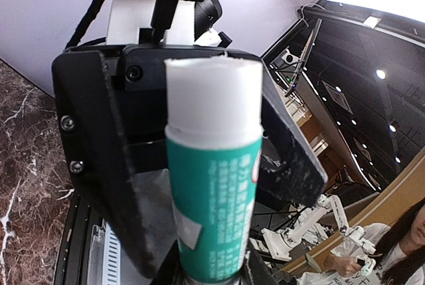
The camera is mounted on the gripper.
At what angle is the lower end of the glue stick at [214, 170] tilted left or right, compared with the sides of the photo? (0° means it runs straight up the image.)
2 degrees left

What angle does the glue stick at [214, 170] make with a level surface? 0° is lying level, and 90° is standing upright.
47 degrees

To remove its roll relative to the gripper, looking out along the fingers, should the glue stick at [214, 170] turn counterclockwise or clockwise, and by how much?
turn it 2 degrees counterclockwise

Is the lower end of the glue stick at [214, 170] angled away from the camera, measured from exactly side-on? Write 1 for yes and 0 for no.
1

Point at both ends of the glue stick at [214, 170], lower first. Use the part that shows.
[210, 284] and [217, 56]

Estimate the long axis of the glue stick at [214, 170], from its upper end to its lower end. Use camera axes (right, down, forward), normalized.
[-0.02, 0.91, 0.42]

